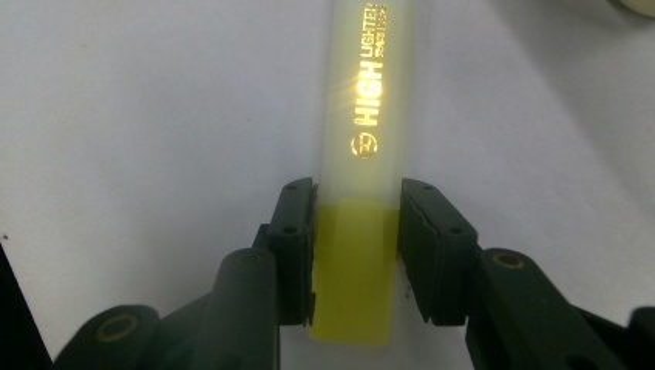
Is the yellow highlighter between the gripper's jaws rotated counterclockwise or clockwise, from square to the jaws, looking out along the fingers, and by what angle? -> 4° clockwise.
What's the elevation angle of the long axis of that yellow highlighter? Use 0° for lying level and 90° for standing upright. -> 2°.
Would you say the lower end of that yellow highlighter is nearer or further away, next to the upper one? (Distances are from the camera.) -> Nearer.
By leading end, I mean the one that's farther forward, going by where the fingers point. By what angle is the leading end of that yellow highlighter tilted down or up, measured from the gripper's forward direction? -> 67° up.
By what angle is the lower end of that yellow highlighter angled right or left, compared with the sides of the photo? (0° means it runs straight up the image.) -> 4° left.
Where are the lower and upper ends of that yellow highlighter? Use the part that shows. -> <349, 343> and <372, 0>
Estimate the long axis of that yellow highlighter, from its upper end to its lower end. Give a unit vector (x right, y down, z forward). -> x=-0.08, y=0.99, z=-0.09
